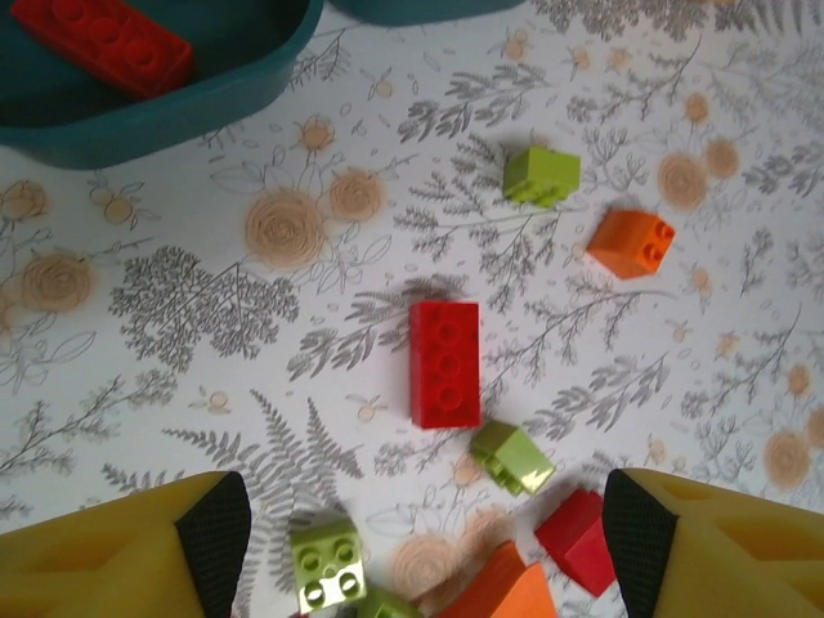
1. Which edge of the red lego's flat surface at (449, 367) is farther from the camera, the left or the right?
The right edge
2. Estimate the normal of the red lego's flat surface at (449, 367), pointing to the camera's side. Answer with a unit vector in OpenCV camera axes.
(0.24, -0.08, -0.97)
